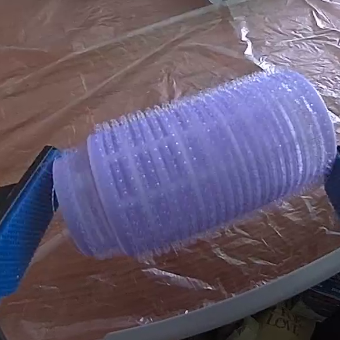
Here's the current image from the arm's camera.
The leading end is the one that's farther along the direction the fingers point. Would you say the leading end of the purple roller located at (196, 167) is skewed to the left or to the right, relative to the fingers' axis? right
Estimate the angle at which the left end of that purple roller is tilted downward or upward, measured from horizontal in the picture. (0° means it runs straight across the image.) 22 deg down
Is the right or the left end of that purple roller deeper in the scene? right
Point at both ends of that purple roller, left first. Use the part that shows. (61, 216) and (327, 108)
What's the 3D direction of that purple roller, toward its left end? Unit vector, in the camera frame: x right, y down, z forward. (-0.92, 0.37, -0.10)
